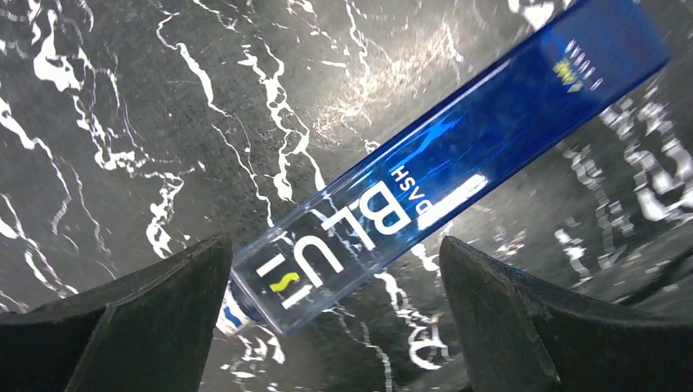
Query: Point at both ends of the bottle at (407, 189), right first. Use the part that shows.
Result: (645, 13) and (219, 328)
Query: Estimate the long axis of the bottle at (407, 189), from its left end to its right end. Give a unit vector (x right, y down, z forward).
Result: x=0.80, y=-0.60, z=-0.06
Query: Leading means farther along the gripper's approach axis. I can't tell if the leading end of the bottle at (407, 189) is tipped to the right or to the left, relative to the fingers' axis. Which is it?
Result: to the right
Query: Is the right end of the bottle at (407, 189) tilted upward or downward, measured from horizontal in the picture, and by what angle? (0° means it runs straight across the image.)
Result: 37 deg upward
